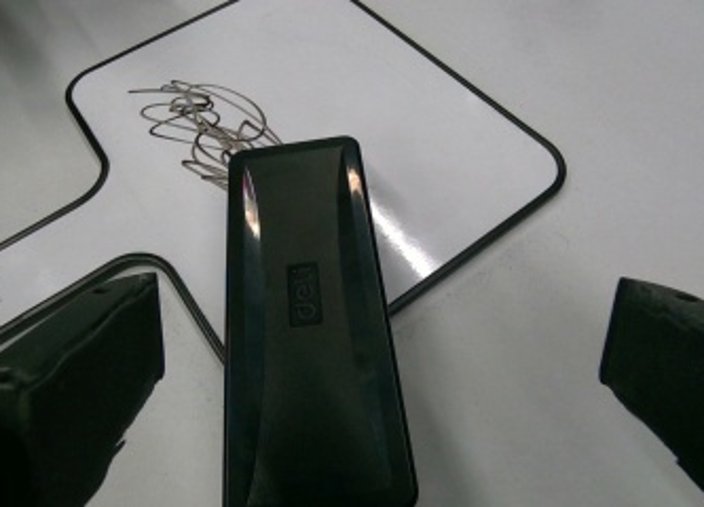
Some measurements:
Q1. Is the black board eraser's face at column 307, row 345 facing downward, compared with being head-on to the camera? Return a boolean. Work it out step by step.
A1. Normal (right, down, forward): x=-0.05, y=-0.49, z=-0.87
Result: false

